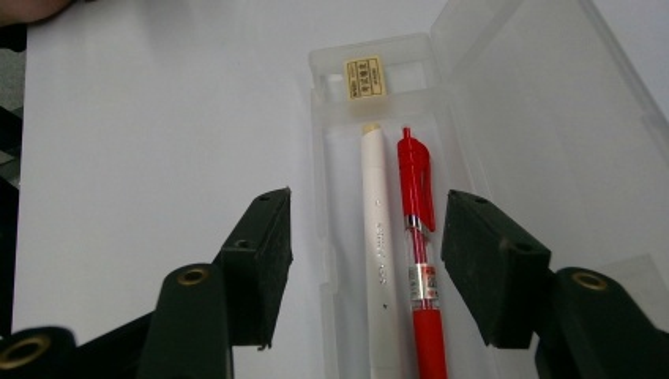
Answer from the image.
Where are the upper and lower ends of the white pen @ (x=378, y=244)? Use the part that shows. (x=371, y=123) and (x=385, y=378)
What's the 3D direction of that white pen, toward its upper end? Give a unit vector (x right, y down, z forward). x=0.00, y=-0.90, z=0.43
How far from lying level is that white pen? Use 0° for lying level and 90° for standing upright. 0°
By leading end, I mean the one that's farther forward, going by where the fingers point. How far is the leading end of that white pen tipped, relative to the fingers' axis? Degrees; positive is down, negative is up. -47
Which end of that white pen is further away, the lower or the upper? The upper end
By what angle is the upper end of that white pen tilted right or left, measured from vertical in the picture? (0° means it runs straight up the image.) 3° left
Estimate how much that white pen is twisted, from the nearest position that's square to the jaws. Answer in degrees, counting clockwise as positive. 0
